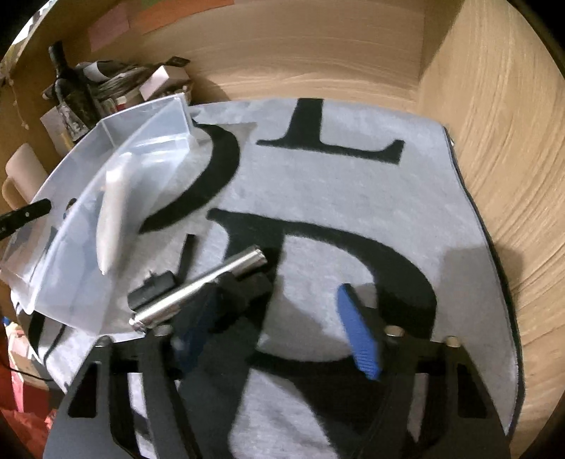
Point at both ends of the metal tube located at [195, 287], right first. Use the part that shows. [260, 248] and [131, 326]
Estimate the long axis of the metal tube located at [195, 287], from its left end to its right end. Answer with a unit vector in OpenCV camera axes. [0.82, -0.50, 0.27]
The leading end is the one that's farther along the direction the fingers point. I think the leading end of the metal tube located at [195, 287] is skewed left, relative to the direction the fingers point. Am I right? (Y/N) N
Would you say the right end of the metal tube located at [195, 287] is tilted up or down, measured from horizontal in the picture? up
